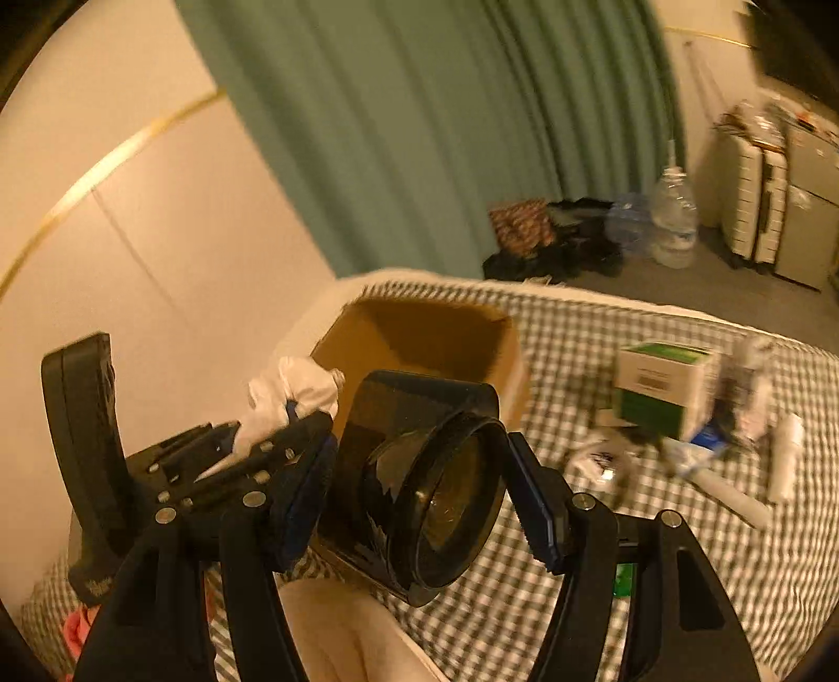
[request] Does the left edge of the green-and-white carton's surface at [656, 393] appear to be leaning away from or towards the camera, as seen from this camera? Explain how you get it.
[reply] Normal (right, down, forward): x=-0.92, y=0.17, z=-0.36
Result: away
